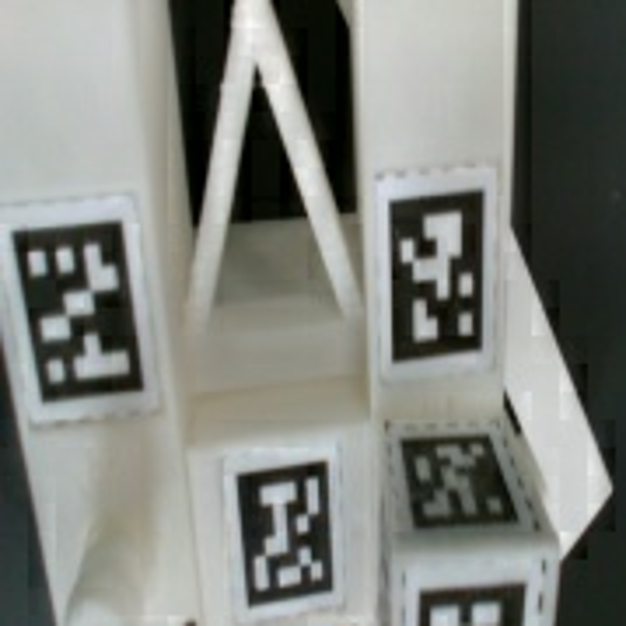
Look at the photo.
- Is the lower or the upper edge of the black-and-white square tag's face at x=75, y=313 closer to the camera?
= The upper edge.
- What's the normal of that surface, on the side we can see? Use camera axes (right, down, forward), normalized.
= (-0.01, 0.34, -0.94)
